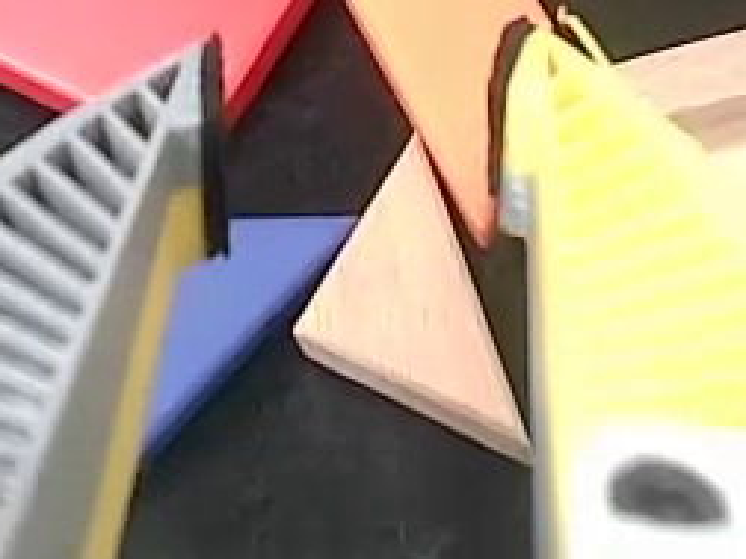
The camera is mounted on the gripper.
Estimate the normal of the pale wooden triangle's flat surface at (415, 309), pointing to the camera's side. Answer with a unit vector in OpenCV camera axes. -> (-0.07, -0.29, -0.95)
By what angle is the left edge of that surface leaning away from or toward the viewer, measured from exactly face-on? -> 3° away.
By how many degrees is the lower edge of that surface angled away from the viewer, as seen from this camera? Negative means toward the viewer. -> -16
